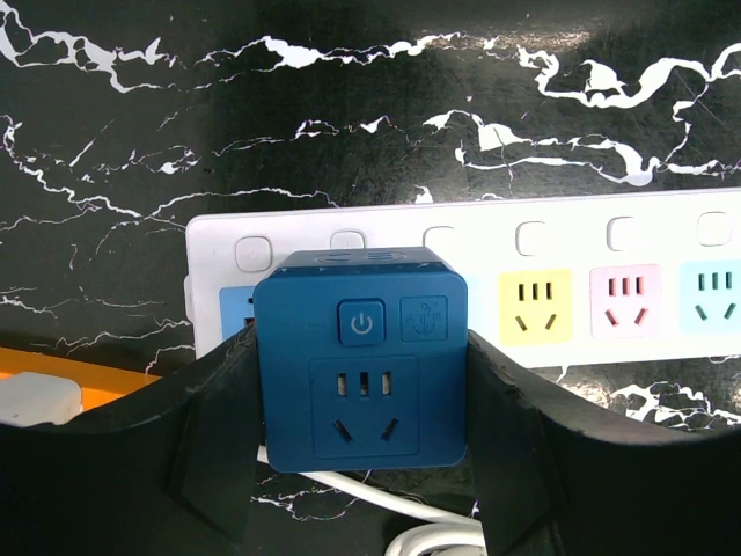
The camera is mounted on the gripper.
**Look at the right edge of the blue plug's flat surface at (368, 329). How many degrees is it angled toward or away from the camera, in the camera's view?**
1 degree away from the camera

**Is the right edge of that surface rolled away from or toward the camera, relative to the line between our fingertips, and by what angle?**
2 degrees away from the camera

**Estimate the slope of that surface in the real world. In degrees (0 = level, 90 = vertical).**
4 degrees

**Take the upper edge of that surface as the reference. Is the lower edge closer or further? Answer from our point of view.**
further

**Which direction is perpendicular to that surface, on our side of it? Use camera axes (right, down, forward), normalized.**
(0.03, 0.13, -0.99)

